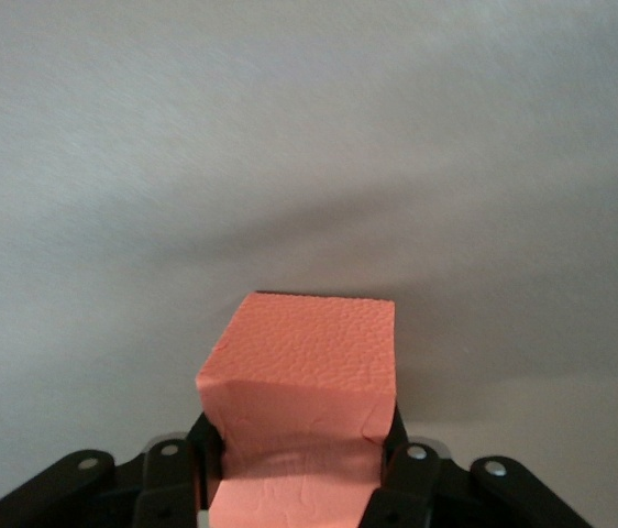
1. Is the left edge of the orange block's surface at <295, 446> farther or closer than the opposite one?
Farther.
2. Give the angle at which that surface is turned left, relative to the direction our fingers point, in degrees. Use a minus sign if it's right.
5
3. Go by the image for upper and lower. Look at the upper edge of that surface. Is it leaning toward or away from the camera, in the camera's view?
Toward.
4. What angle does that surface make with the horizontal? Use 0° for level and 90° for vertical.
3°.
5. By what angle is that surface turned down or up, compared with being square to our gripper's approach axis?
17° down.
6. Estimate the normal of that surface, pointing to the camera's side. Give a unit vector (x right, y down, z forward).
[-0.13, 0.36, -0.92]
